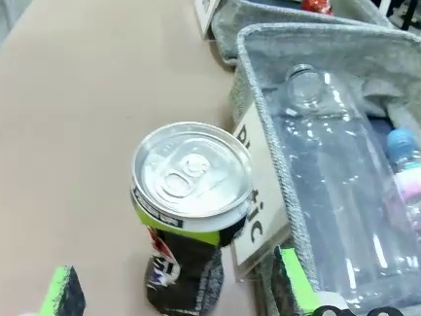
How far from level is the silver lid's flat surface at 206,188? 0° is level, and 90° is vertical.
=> 5 degrees
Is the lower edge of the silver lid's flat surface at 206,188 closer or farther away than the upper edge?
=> Closer
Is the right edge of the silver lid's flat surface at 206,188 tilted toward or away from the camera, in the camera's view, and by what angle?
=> Away by 7 degrees
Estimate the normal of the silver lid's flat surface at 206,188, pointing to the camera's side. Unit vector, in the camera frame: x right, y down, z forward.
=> x=0.11, y=-0.60, z=-0.79
